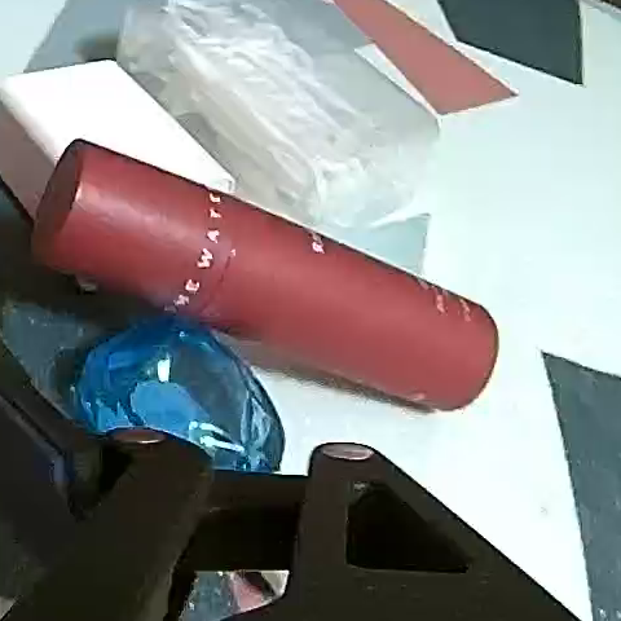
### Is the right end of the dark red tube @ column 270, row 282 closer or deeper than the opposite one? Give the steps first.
Ends: right column 489, row 378; left column 44, row 188
Axis, left to right (right, down, forward): [0.80, 0.33, 0.51]
Result: Deeper.

